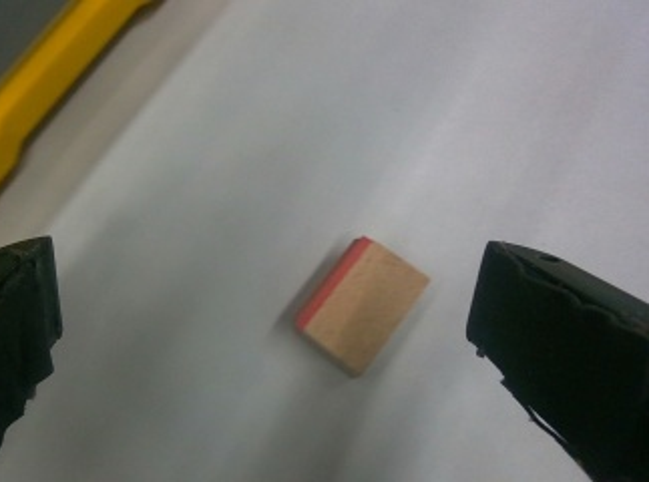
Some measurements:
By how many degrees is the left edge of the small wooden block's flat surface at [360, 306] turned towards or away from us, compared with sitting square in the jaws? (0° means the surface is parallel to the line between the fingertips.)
7° away from us

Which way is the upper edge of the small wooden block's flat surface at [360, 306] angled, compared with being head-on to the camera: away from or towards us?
away from us

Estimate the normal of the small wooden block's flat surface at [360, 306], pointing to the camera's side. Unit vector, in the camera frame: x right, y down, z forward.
(0.10, -0.32, -0.94)

